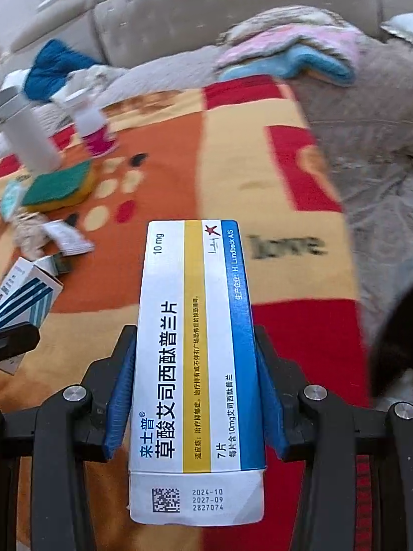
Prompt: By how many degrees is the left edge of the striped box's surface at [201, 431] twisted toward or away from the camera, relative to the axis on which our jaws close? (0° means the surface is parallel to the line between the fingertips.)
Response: away by 3 degrees

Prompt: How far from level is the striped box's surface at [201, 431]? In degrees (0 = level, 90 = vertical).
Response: 15 degrees

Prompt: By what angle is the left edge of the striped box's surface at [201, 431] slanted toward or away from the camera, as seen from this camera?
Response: 0 degrees

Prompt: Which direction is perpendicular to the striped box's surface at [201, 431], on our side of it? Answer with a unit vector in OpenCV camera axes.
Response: (0.00, -0.58, -0.82)

